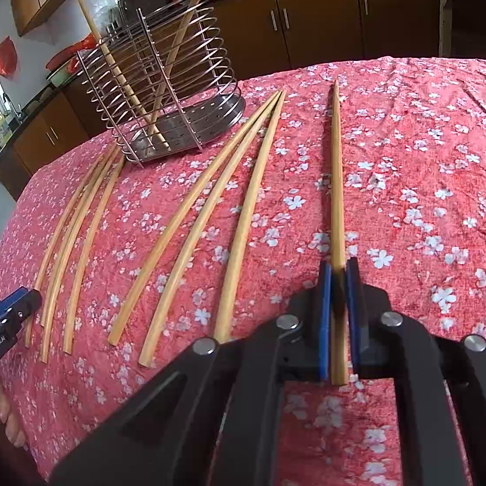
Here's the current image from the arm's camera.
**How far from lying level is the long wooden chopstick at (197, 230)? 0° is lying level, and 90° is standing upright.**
2 degrees

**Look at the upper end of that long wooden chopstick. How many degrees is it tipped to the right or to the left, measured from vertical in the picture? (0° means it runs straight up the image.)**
To the right by 26 degrees

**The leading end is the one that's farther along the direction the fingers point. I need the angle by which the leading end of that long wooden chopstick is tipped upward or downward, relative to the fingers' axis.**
Upward by 38 degrees

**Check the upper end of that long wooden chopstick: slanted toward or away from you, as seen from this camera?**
Away from me

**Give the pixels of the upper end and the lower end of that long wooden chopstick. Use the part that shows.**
(272, 103) and (144, 366)

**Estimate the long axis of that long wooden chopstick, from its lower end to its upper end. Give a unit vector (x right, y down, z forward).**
(0.36, -0.85, 0.37)

